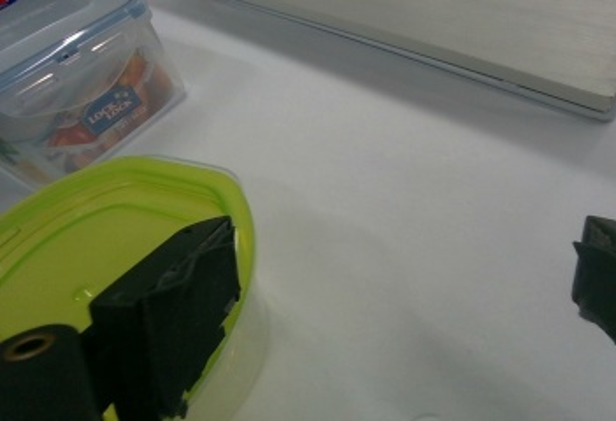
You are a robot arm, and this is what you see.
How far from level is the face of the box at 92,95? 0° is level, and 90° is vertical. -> 83 degrees
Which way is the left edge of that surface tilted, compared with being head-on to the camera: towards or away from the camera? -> towards
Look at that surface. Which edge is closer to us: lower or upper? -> upper
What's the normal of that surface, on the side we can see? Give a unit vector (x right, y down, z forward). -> [0.80, 0.43, -0.42]
